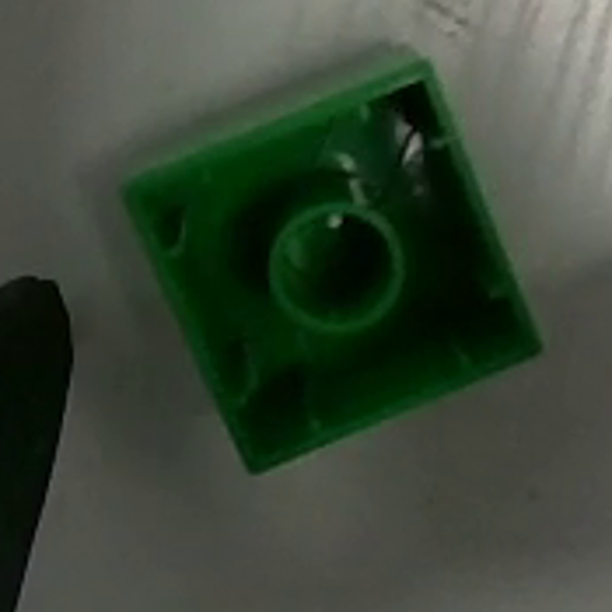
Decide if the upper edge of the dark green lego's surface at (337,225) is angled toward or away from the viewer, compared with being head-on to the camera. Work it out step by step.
Normal (right, down, forward): (0.12, 0.30, -0.95)
Result: Toward
